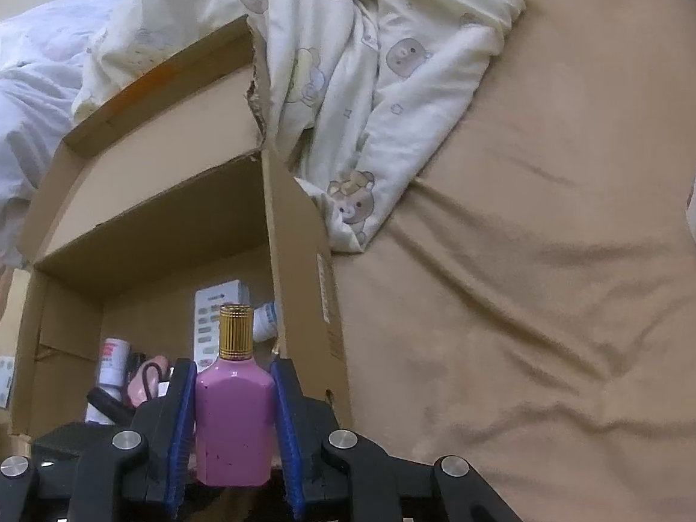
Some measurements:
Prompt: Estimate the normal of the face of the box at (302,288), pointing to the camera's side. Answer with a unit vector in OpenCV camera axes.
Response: [0.93, -0.28, -0.22]

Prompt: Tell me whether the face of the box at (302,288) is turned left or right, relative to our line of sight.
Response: right

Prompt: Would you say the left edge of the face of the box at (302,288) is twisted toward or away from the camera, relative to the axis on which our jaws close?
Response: toward the camera

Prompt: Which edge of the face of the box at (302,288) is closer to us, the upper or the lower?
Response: the lower edge

